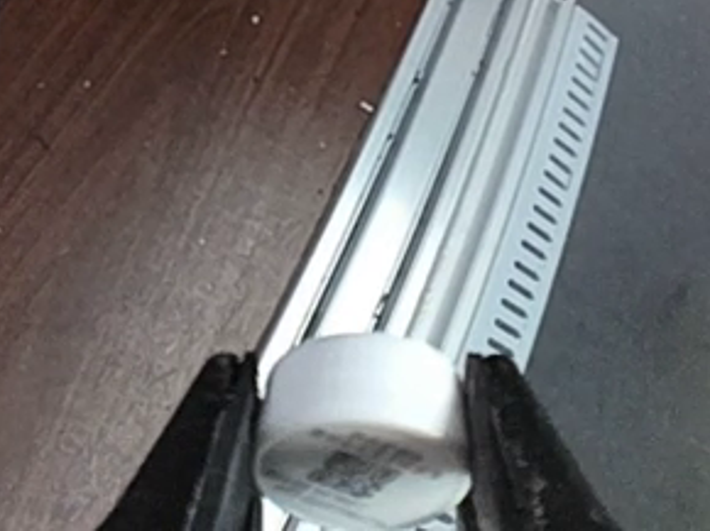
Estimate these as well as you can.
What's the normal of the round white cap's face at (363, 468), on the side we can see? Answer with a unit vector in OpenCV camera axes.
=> [-0.04, 0.72, -0.69]
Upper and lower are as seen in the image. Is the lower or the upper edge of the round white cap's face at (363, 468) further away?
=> the lower edge
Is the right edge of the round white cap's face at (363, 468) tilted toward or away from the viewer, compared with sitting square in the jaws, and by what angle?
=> toward the viewer by 2 deg
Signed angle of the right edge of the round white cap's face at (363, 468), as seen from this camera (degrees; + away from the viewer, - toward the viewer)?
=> -3
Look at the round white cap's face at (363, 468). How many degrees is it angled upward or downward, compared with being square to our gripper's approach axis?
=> downward by 1 deg
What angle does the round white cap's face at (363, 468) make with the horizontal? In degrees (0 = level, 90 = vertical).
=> 61 deg
